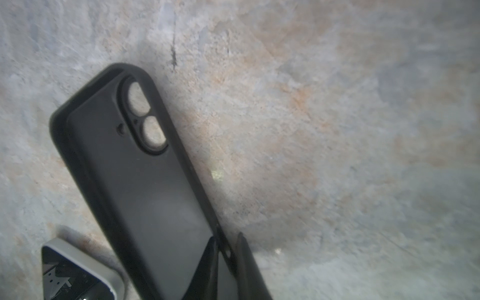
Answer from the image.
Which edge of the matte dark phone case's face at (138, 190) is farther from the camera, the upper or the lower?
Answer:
the lower edge
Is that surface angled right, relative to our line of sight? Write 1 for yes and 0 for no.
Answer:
0
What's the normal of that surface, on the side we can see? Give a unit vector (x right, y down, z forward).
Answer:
(-0.16, 0.23, -0.96)
